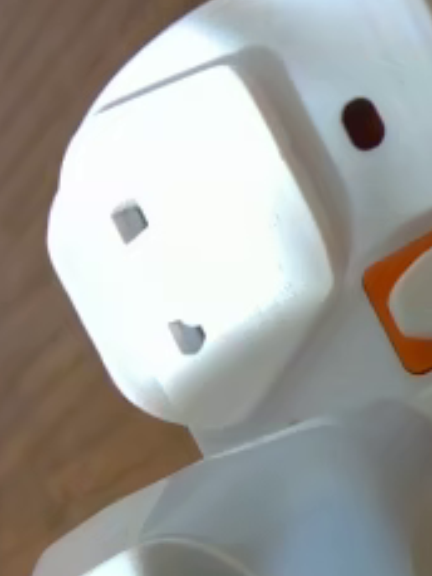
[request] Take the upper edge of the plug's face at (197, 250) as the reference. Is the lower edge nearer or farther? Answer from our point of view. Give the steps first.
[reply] Normal (right, down, forward): (-0.73, 0.13, -0.67)
Result: farther
